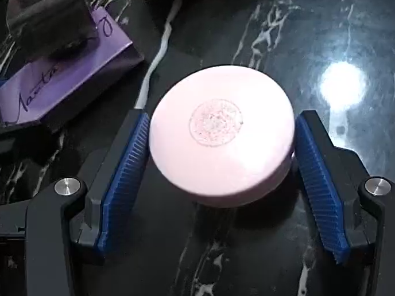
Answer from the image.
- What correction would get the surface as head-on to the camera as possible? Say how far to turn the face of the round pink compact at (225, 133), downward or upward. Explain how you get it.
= Normal (right, down, forward): x=-0.22, y=-0.39, z=-0.89
Result: Turn it 26 degrees downward
